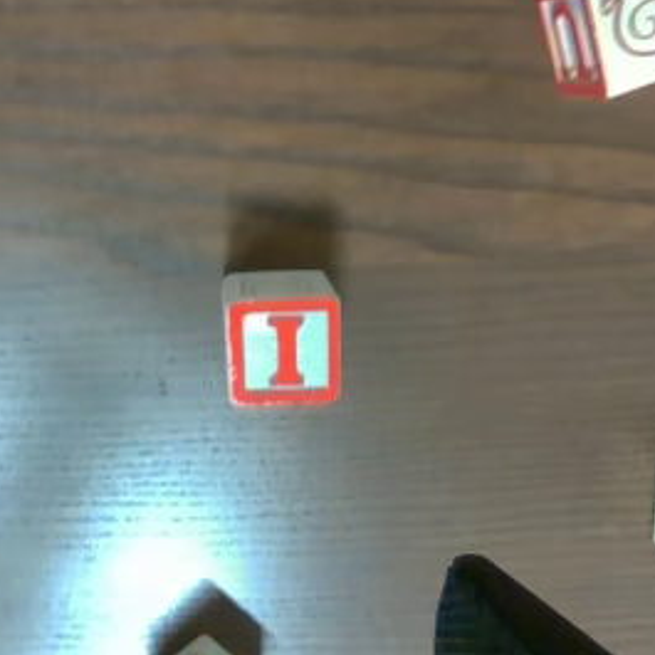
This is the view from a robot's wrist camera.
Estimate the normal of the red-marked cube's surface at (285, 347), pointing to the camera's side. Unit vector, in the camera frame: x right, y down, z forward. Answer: [0.14, 0.28, -0.95]
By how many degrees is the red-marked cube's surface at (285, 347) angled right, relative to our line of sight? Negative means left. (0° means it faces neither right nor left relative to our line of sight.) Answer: 5
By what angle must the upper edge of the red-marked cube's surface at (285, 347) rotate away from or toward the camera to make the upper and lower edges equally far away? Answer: turn it 18° away from the camera
